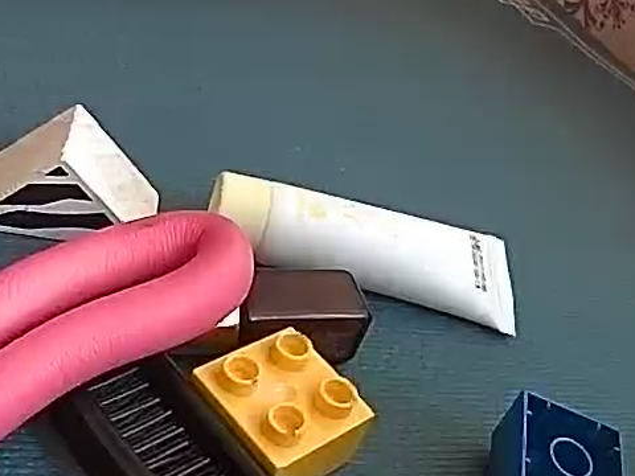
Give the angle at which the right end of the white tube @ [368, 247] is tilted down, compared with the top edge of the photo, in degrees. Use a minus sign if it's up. 17
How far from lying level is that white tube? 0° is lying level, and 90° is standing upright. 6°.
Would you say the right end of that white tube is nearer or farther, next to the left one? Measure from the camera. Farther.
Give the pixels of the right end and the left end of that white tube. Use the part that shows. [526, 298] and [209, 200]
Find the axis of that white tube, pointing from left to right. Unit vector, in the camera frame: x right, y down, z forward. [0.92, 0.27, 0.29]
